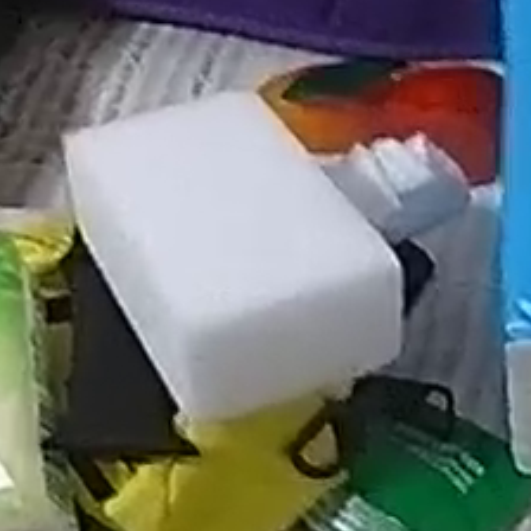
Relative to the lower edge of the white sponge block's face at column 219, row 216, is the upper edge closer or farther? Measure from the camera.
Farther
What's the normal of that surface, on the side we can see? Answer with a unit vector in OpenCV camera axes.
[-0.11, -0.71, -0.69]
